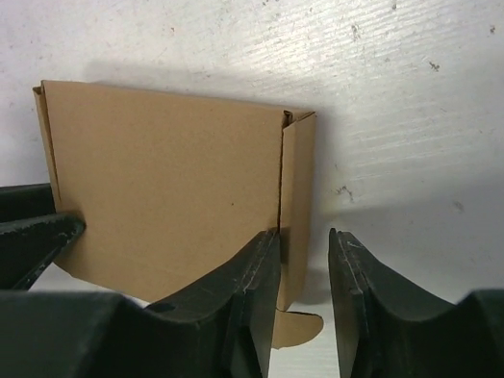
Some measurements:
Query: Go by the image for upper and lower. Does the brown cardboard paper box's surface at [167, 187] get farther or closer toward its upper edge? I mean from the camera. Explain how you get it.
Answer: Normal (right, down, forward): (-0.48, 0.28, -0.83)
Result: Closer
